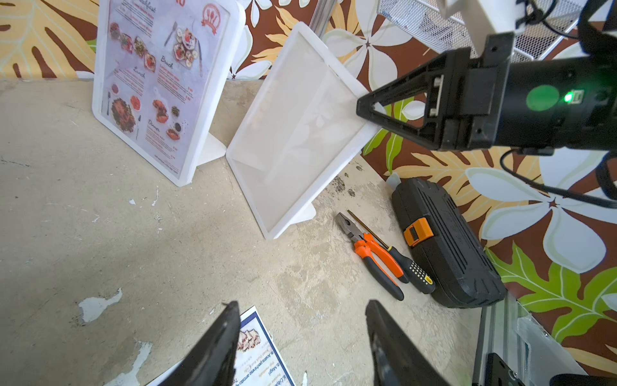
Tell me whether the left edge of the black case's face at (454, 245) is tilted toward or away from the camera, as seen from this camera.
Toward the camera.

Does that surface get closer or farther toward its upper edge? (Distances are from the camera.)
Farther.

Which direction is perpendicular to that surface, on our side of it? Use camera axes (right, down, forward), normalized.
[0.41, -0.59, -0.69]

